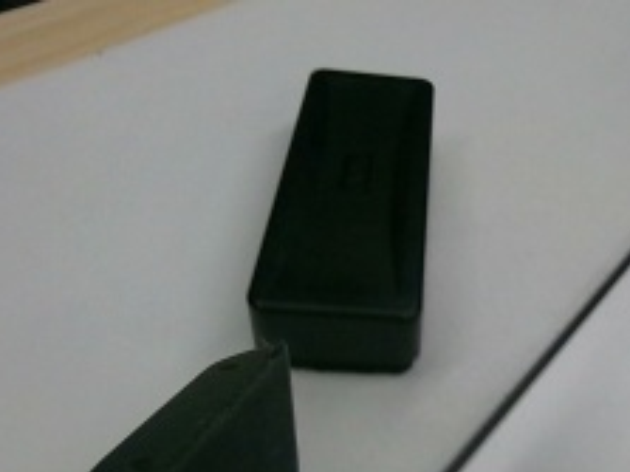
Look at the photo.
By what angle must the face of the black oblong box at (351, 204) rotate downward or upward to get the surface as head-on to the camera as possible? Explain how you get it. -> Normal (right, down, forward): [-0.08, -0.71, -0.70]
Result: turn it downward by 48 deg
